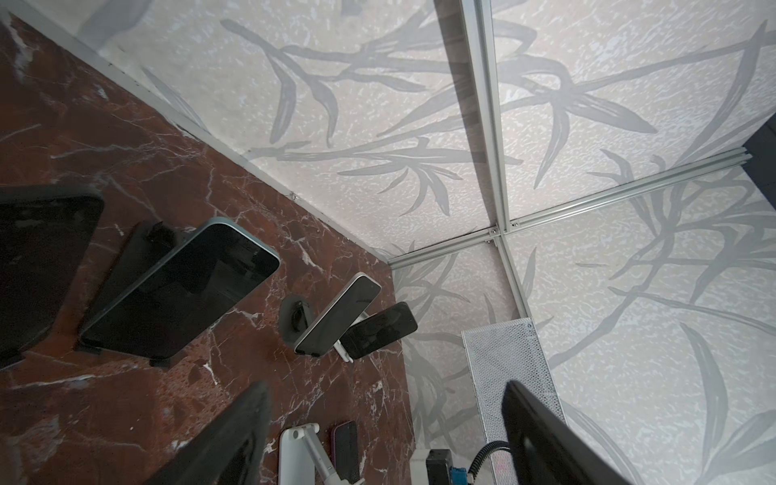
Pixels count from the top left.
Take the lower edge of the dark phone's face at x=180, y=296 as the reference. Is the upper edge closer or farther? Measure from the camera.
closer
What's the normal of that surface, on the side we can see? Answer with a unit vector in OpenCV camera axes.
(0.44, 0.61, -0.66)
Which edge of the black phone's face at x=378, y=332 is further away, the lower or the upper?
lower
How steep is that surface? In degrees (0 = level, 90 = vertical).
72 deg
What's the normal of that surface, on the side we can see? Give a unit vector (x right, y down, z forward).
(0.15, 0.43, -0.89)
